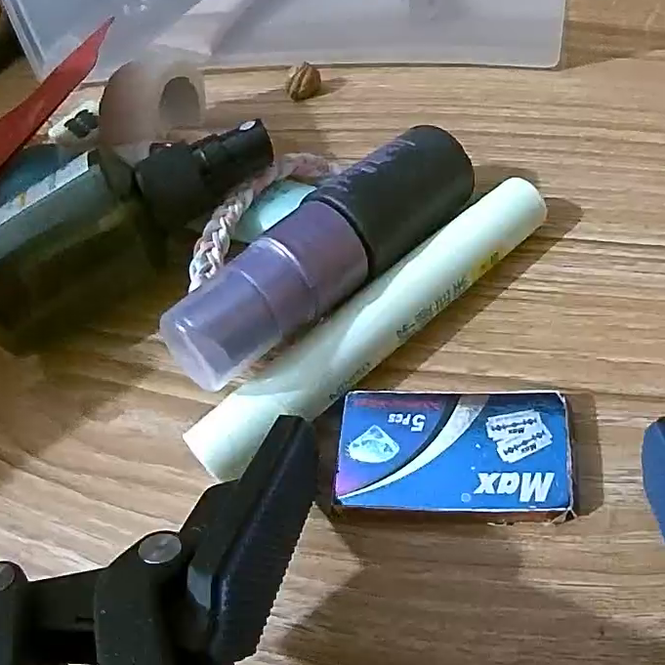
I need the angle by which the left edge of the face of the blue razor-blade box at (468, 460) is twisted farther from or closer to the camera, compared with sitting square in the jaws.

2 degrees farther.

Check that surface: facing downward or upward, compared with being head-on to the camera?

Up.

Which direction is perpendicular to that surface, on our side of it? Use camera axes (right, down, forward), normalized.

x=-0.23, y=-0.54, z=-0.81

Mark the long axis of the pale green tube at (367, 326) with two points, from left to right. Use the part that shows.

(200, 462) and (538, 191)

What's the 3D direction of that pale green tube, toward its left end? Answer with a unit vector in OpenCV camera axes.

x=-0.77, y=0.60, z=-0.21

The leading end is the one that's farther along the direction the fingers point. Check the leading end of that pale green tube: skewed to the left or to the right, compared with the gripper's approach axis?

Right.

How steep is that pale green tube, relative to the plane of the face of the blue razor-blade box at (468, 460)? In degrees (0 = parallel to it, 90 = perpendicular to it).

1 degree.

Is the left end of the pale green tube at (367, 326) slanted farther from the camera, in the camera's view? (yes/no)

No.

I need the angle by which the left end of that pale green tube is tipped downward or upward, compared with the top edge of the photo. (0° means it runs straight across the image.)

39 degrees down.

